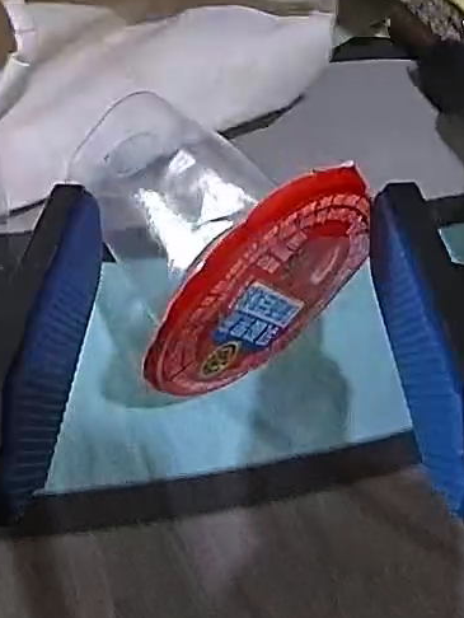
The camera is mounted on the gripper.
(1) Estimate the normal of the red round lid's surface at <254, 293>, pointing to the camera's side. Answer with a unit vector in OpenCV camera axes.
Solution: [0.59, 0.68, -0.42]
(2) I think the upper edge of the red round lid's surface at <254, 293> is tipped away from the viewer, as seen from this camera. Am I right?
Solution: No.
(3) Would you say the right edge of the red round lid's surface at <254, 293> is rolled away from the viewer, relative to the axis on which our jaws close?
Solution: Yes.
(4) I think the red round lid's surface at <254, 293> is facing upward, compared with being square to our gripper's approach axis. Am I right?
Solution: No.
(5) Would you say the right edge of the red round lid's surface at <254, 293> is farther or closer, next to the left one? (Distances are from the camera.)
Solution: Farther.
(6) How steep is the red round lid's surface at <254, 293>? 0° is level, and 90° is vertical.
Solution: 76 degrees.
